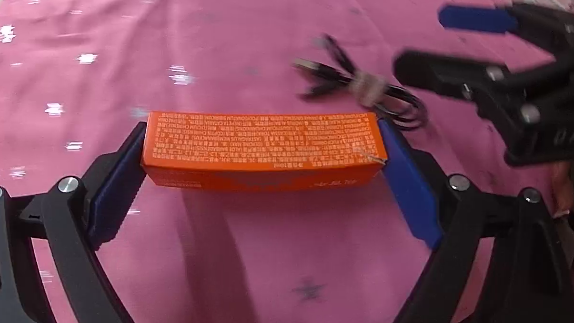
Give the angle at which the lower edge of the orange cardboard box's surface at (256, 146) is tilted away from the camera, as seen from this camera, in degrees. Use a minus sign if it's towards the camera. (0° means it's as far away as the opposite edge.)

-26

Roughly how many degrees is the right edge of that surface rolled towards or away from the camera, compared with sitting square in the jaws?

Away by 3°

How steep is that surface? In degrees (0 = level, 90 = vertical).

1°

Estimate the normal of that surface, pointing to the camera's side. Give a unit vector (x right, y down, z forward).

(0.13, -0.40, -0.91)

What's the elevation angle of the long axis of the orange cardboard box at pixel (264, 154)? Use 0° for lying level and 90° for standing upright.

1°

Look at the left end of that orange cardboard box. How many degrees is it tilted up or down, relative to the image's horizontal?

Down by 1°

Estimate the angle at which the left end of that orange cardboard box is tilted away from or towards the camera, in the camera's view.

Towards by 6°

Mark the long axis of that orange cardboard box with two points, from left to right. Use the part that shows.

(142, 150) and (386, 145)

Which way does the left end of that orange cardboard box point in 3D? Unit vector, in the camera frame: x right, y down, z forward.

(-0.99, 0.04, -0.16)

